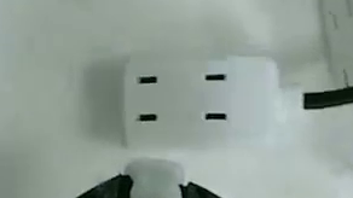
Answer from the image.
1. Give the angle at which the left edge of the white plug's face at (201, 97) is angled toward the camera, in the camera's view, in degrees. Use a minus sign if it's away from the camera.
-1
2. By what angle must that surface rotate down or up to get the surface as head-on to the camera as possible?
turn it down by 7 deg
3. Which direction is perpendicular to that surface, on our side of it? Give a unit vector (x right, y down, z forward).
[-0.07, -0.12, -0.99]
